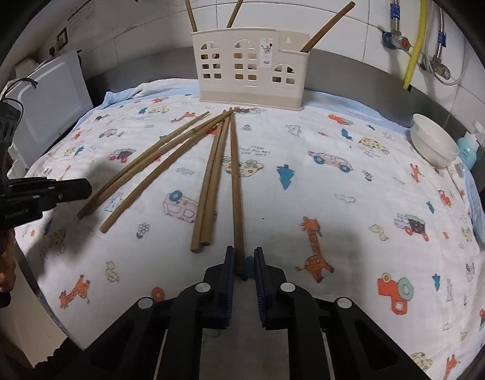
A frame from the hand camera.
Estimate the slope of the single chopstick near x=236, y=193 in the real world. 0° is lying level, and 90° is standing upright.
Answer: 1°
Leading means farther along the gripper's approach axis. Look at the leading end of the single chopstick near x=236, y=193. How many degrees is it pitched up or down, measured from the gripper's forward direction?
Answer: Up by 39°
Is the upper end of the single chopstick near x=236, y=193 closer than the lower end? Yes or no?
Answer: No
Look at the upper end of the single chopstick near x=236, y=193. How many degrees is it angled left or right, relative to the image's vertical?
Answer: Left by 3°
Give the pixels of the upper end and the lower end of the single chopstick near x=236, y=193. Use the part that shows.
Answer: x=232, y=113 and x=240, y=273
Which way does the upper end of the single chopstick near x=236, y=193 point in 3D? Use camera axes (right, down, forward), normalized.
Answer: [-0.06, -0.75, 0.66]
